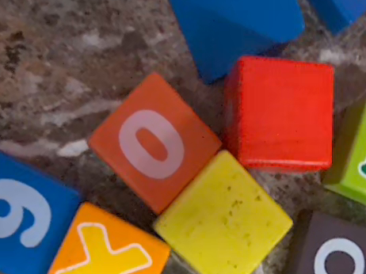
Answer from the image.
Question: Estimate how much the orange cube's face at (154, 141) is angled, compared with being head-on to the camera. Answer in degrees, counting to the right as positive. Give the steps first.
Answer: Normal (right, down, forward): x=0.10, y=-0.13, z=-0.99
Result: 3

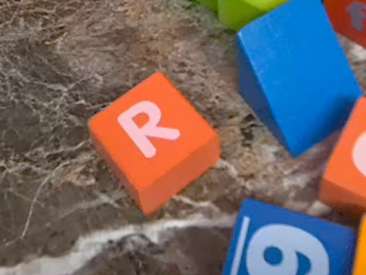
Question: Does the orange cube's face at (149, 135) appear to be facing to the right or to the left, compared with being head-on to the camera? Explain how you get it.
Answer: Normal (right, down, forward): x=-0.09, y=-0.52, z=-0.85
Result: left

